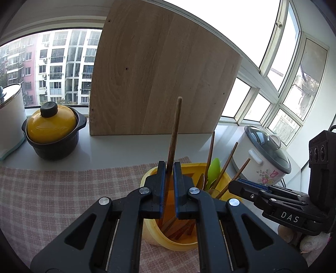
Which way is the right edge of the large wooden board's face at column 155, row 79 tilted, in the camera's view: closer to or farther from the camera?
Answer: Farther from the camera.
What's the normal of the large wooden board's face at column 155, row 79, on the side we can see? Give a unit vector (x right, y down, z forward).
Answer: x=0.45, y=0.56, z=-0.70
